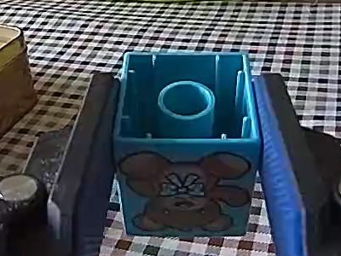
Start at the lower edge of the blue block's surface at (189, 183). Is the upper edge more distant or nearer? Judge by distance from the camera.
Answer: Nearer.
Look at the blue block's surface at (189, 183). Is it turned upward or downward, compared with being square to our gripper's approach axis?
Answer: Down.
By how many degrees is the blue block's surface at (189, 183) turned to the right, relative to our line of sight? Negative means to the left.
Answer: -4
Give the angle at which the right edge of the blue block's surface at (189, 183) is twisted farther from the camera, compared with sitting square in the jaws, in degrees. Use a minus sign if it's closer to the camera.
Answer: -3
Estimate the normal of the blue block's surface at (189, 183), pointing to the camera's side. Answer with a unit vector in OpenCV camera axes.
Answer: [-0.08, 0.69, -0.72]
